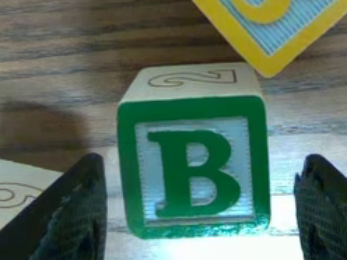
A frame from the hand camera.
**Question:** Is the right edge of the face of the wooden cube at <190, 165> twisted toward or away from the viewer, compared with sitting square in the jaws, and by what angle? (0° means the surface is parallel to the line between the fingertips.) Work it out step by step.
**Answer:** Normal (right, down, forward): [-0.09, 0.33, -0.94]
Line between the fingertips: [1.00, 0.02, -0.05]
Result: Toward by 2 degrees

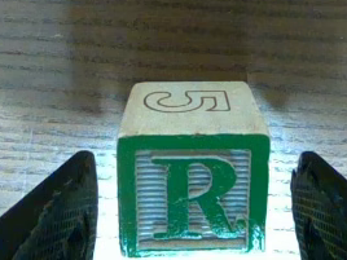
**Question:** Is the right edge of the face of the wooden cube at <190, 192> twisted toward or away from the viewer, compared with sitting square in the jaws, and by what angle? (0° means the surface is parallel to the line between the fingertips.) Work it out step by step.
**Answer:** Normal (right, down, forward): [-0.01, 0.43, -0.90]
Line between the fingertips: [1.00, 0.01, -0.04]
Result: Away by 2 degrees

